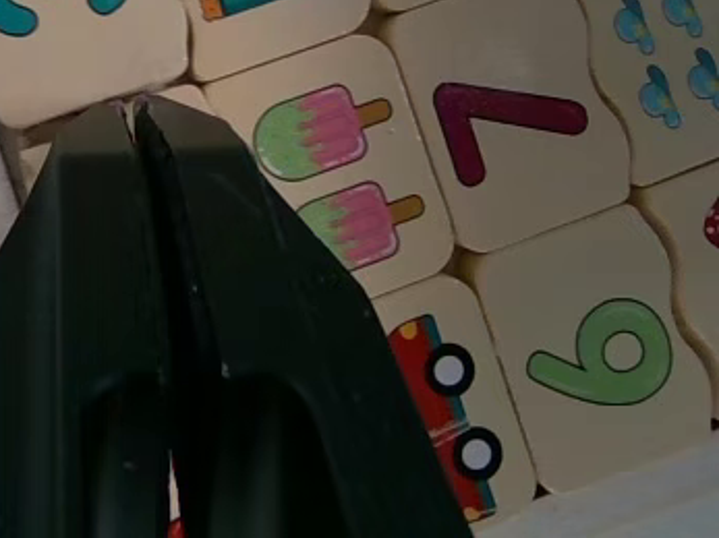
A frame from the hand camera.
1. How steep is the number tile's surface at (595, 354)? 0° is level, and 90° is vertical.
4°
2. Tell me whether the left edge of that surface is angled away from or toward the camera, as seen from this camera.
toward the camera
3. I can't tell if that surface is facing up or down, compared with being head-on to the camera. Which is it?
down
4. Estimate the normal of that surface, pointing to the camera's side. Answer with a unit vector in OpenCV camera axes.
[0.42, 0.23, -0.88]
